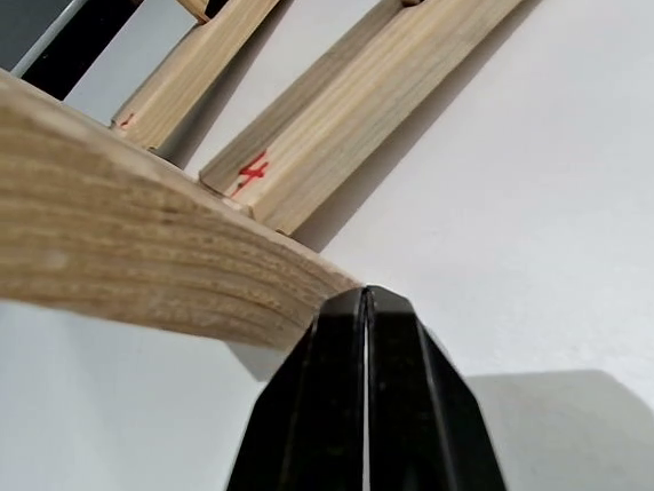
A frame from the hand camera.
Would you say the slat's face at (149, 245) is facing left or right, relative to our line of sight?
Right
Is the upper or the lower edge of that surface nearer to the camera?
Upper
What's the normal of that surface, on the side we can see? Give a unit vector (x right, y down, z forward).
(0.58, 0.24, -0.78)
